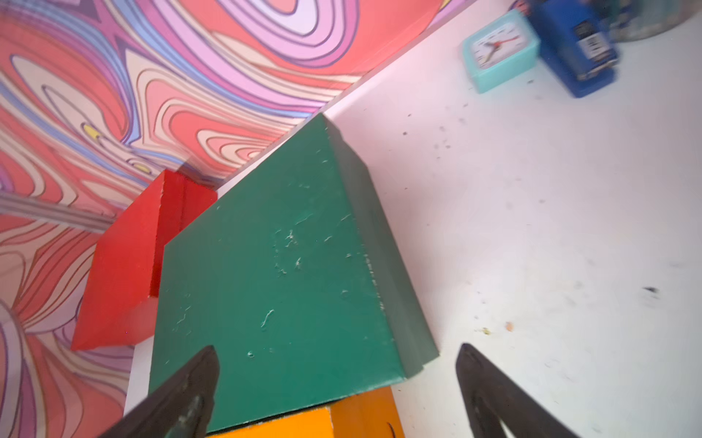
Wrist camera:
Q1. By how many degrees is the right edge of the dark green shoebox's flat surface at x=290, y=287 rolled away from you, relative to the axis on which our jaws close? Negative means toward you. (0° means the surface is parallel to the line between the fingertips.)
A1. -32

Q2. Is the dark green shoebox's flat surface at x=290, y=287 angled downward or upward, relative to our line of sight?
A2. upward

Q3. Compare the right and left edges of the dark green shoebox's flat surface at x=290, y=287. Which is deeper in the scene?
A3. the left edge

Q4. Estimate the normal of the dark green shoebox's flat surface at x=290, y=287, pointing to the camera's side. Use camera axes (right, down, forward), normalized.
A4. [-0.50, -0.33, -0.80]

